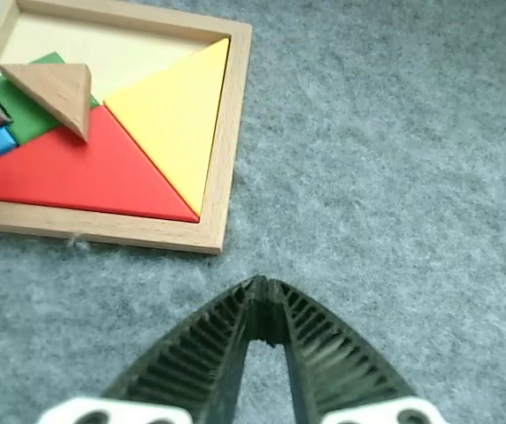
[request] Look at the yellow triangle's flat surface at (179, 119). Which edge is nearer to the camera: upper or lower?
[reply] The lower edge.
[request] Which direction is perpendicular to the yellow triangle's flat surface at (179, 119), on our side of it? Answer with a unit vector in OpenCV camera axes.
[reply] (0.09, -0.38, -0.92)
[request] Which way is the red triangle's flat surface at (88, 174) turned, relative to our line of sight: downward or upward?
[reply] Upward.
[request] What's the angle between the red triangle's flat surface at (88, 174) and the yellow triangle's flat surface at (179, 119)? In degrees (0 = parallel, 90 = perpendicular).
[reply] 1°.
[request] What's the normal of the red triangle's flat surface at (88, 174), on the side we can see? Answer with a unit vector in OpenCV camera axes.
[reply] (0.08, -0.37, -0.92)
